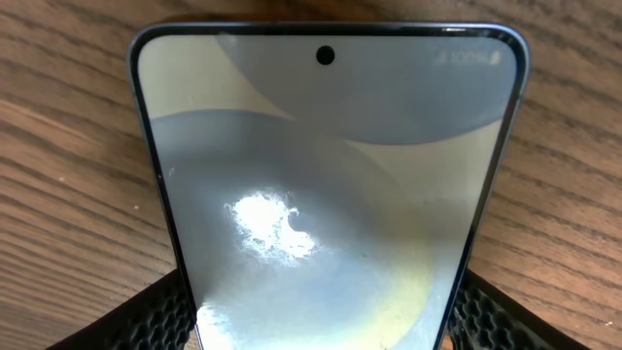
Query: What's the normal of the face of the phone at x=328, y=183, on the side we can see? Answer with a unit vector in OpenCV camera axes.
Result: (-0.06, 0.46, -0.89)
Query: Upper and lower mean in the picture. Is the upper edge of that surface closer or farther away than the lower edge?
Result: closer
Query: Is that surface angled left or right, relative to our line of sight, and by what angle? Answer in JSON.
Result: {"direction": "none", "degrees": 0}
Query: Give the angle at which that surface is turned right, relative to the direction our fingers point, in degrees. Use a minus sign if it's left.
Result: -3
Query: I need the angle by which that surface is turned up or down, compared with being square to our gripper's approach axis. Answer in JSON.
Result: {"direction": "down", "degrees": 1}
